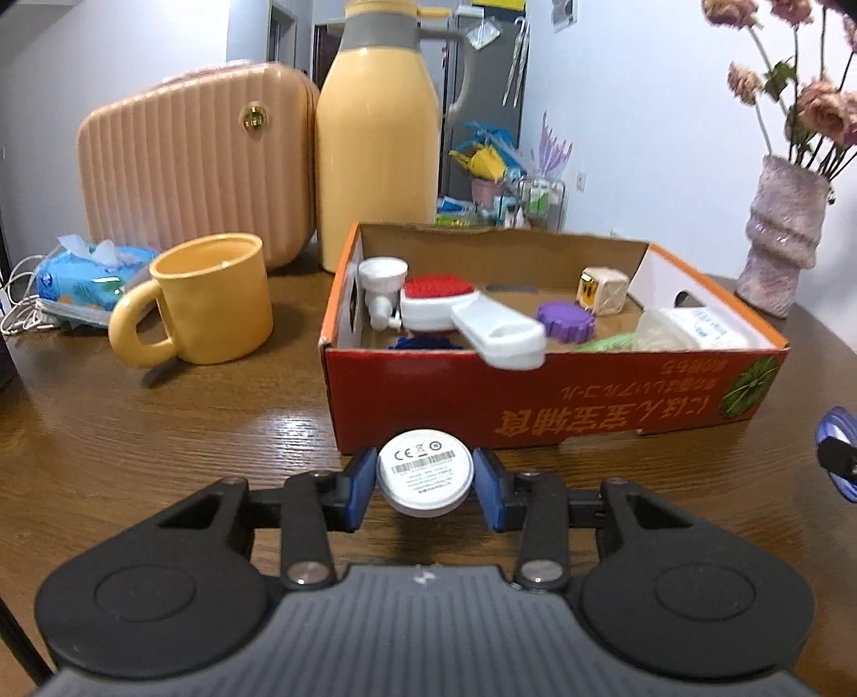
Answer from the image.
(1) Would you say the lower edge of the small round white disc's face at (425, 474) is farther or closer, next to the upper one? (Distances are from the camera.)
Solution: closer
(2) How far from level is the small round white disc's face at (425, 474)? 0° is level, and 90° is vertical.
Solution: 4°
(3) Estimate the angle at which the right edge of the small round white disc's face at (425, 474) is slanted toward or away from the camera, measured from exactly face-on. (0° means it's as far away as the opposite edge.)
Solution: away from the camera by 2°
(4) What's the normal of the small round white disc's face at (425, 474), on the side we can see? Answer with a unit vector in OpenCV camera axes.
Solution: [0.03, -0.79, -0.62]
